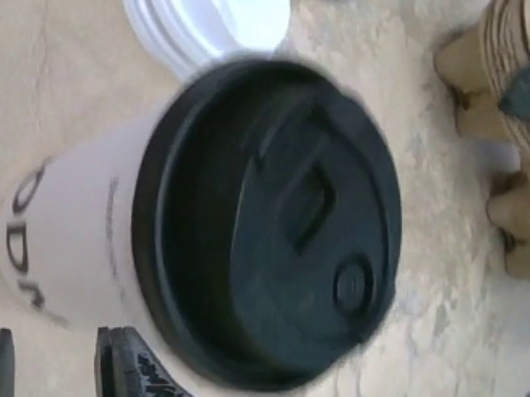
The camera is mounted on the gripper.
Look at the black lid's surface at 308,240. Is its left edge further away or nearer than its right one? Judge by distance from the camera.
Nearer
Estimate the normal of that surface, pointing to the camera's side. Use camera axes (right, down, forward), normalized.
(0.73, 0.06, -0.68)
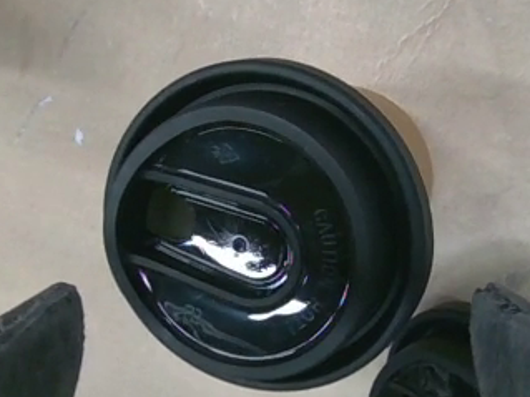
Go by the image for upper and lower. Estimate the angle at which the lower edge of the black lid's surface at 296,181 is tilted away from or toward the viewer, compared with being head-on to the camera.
Away from the viewer by 10°
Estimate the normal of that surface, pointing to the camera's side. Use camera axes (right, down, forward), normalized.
(-0.38, 0.19, -0.90)
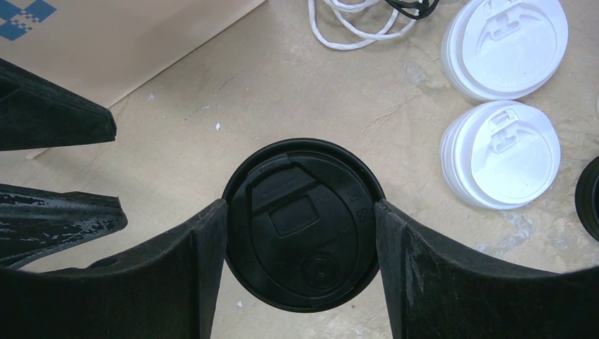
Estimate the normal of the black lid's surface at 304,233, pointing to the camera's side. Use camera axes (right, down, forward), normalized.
(-0.11, 0.01, -0.99)
